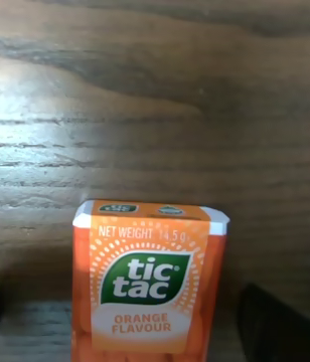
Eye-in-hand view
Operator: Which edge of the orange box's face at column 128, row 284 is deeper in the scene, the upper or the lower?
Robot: Lower.
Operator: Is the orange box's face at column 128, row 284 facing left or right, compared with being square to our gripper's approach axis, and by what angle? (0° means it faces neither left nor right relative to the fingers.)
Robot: Right by 4°.
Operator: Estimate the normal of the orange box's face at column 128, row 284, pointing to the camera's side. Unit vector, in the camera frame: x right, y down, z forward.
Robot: x=0.13, y=0.17, z=-0.98
